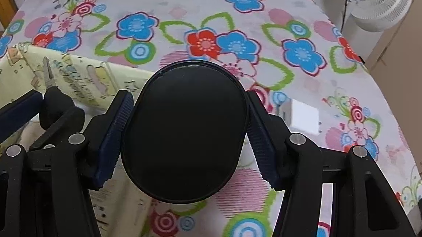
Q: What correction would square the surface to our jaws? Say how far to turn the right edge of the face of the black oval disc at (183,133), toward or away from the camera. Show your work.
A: Normal (right, down, forward): [0.05, -0.27, -0.96]
Line between the fingertips: [0.99, -0.02, 0.11]
Result: turn it away from the camera by 3 degrees
